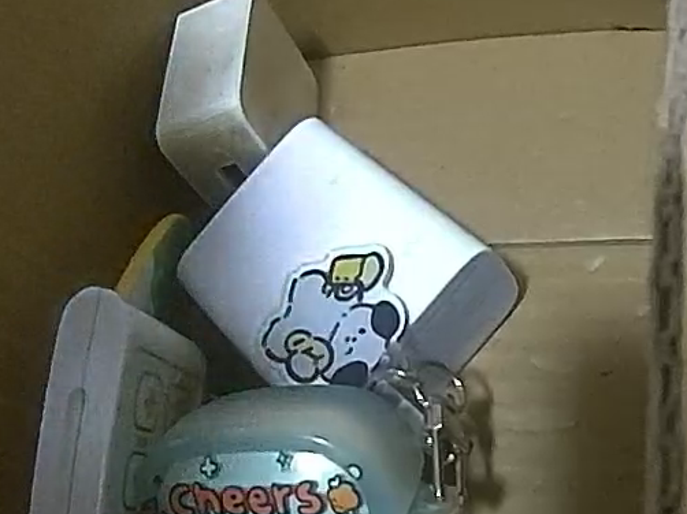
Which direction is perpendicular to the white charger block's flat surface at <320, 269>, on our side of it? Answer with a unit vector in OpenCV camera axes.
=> [-0.43, -0.46, -0.78]
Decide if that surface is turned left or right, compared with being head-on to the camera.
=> left
